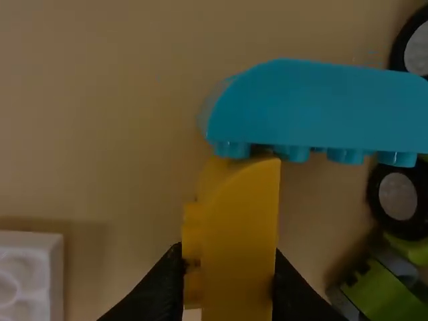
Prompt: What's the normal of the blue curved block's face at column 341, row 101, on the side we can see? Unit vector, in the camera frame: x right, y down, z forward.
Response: (0.08, 0.16, -0.98)

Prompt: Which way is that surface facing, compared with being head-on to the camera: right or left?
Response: right

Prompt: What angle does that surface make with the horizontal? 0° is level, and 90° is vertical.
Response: 3°

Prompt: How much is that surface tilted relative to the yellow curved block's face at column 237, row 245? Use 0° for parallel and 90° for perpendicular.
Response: 4°

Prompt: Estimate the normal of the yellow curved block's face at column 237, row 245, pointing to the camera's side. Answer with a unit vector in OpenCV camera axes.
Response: (0.02, 0.15, -0.99)

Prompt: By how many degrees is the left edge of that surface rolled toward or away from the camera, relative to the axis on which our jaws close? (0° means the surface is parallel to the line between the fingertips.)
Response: toward the camera by 2°

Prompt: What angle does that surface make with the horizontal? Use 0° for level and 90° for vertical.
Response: 7°

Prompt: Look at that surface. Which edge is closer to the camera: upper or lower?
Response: the upper edge

